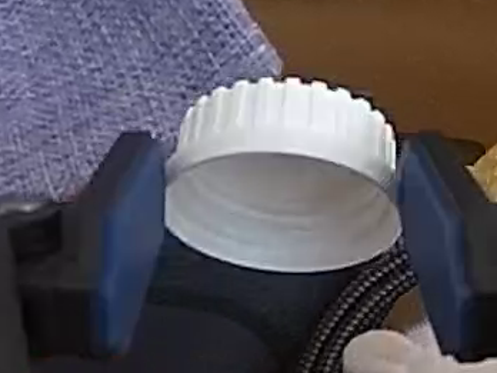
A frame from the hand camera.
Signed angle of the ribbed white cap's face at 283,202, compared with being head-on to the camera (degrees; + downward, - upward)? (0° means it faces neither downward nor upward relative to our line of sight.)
49

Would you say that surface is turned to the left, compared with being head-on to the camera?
Yep.

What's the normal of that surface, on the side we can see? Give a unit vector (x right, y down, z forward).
(-0.19, 0.74, -0.65)

